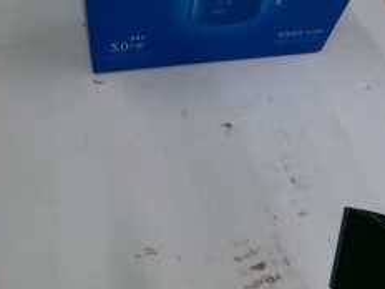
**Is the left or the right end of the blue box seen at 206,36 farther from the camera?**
Right

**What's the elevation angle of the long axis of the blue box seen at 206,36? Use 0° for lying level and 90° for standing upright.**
3°

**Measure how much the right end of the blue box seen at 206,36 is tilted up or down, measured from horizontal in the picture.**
3° up

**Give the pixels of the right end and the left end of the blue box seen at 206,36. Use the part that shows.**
342,30 and 88,42

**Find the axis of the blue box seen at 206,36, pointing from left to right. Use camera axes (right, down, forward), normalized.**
[0.95, -0.07, 0.30]

